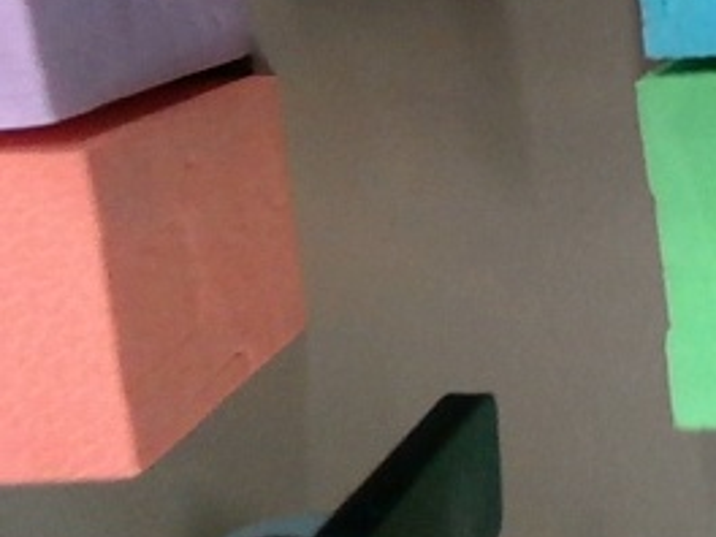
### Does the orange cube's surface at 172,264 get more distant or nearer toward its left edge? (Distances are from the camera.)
nearer

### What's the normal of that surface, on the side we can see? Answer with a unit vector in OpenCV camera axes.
x=0.91, y=-0.02, z=-0.41

